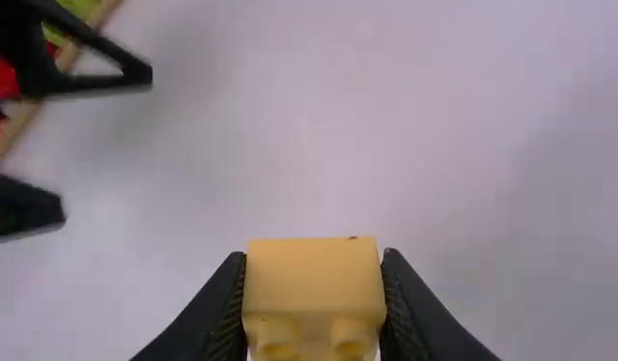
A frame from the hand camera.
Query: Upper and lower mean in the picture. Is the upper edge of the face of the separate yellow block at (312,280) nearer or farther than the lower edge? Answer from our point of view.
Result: farther
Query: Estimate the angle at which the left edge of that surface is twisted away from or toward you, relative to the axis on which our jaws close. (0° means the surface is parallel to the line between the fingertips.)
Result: away by 2°
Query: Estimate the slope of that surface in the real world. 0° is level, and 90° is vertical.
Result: 39°
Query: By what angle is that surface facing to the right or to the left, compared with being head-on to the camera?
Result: left by 2°
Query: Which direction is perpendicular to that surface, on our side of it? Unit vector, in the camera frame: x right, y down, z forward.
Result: x=-0.04, y=-0.67, z=-0.74
